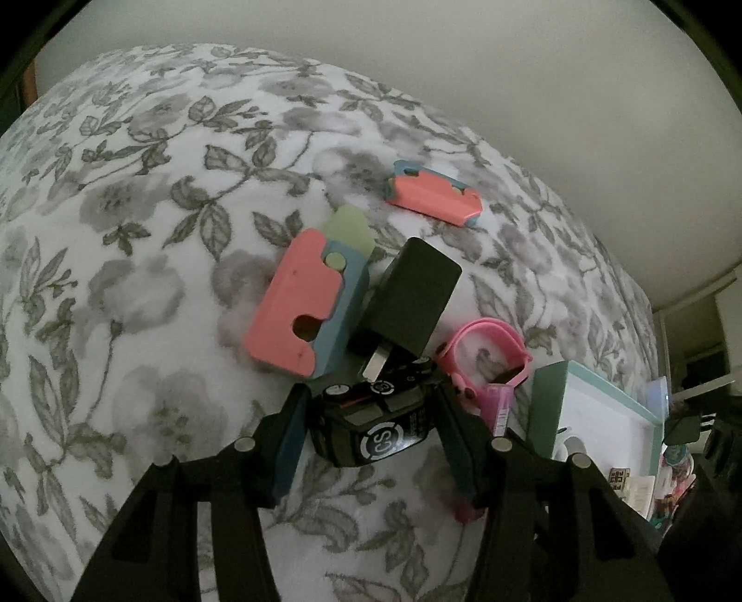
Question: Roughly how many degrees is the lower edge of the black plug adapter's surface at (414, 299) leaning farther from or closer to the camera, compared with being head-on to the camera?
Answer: 16 deg closer

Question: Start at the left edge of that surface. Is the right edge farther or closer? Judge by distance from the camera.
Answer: farther

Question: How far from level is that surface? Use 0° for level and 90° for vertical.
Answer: 8 deg

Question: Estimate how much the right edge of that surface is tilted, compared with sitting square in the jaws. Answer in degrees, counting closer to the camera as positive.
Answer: -15

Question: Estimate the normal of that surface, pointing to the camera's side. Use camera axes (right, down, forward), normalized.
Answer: [0.28, -0.25, -0.93]

